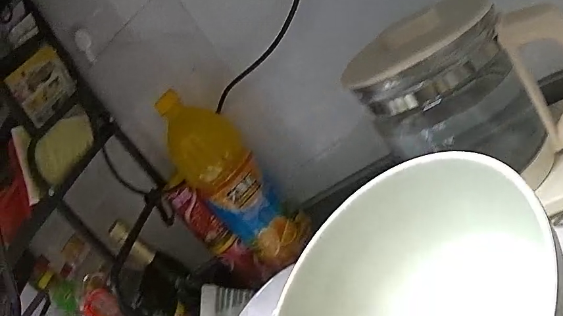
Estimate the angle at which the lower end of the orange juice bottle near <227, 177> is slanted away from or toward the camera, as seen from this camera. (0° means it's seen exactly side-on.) 9° away
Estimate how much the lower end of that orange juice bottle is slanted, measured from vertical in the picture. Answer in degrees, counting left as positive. -37
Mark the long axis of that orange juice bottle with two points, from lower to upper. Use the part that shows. <294, 261> and <166, 91>
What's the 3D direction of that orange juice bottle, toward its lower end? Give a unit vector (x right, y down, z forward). (0.59, 0.78, 0.19)
